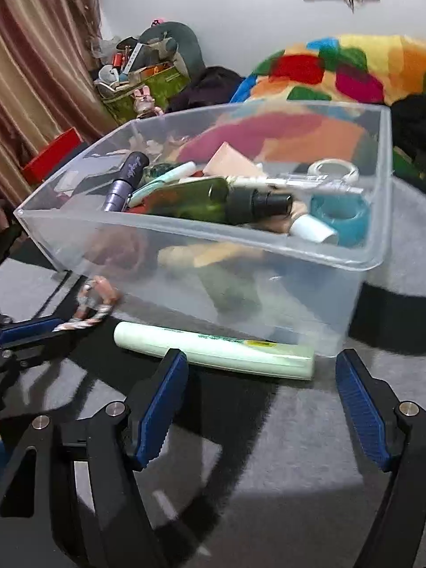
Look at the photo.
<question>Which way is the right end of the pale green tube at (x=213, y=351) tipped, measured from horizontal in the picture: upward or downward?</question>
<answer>downward</answer>
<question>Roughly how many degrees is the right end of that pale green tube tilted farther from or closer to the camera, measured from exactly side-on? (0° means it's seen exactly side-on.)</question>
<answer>closer to the camera by 26 deg</answer>
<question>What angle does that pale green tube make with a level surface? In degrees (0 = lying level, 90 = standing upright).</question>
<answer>0 deg</answer>
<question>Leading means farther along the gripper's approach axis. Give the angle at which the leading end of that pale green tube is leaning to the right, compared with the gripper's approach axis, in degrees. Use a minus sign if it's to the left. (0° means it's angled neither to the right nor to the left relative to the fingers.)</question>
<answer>-75</answer>
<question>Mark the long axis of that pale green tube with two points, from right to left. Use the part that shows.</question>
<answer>(x=314, y=366) and (x=114, y=330)</answer>
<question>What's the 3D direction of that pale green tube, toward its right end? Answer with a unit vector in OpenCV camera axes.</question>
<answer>[0.91, 0.08, -0.41]</answer>
